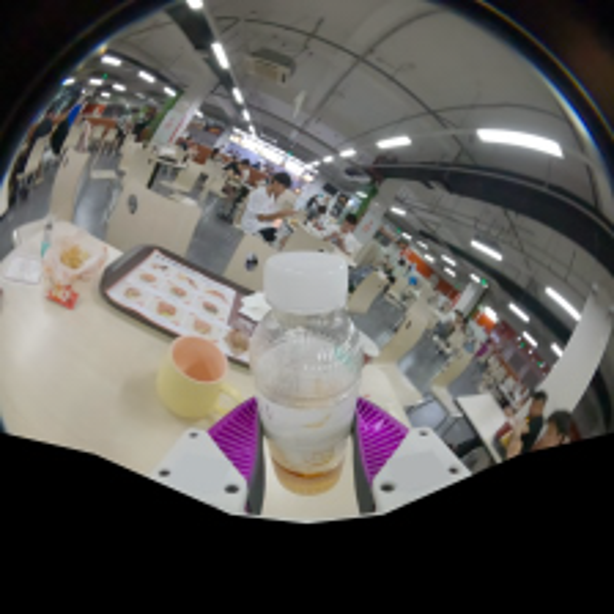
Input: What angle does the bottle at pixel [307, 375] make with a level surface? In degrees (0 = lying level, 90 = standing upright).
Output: 55 degrees
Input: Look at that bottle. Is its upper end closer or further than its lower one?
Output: closer
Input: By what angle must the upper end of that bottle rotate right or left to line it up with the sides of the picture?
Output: turn it 2 degrees right
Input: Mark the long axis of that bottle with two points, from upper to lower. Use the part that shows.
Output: [303, 252] and [311, 494]
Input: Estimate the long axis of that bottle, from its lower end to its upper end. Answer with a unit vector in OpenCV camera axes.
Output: [-0.03, -0.96, -0.27]
